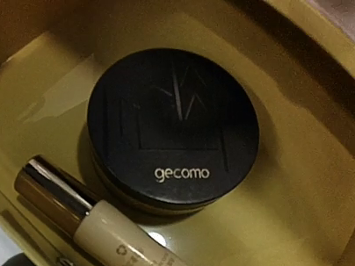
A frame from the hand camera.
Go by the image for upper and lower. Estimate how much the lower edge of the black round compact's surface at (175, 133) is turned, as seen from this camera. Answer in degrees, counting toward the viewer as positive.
25
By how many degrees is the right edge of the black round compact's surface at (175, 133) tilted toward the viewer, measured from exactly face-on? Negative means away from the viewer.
-12
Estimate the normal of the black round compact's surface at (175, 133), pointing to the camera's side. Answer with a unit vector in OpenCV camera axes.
x=0.20, y=-0.42, z=-0.89
